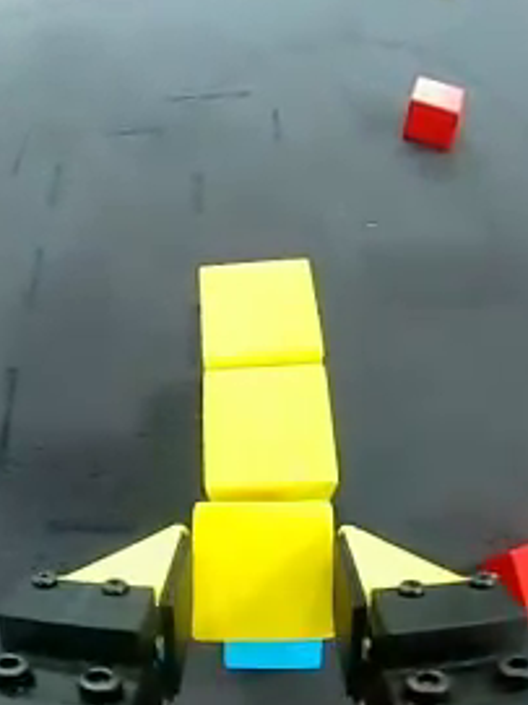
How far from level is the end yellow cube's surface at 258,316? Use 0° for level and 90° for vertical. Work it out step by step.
Normal (right, down, forward): [0.01, -0.48, -0.88]
Up: [-0.01, -0.48, -0.88]
Result: 1 degree

